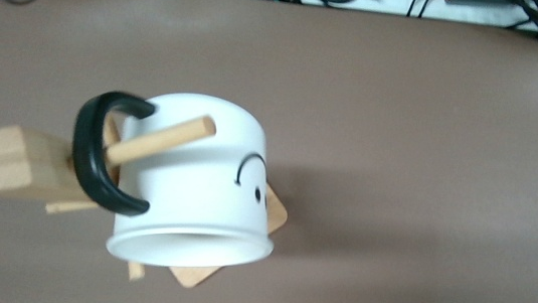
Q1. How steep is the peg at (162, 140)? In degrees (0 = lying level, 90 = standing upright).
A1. 21 degrees.

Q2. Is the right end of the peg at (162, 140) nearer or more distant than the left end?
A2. Nearer.

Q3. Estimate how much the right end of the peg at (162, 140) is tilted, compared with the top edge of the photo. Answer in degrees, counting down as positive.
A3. -18

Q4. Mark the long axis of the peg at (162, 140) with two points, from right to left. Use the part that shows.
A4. (215, 123) and (105, 158)

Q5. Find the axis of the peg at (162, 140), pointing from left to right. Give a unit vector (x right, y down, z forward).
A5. [0.88, -0.25, -0.40]

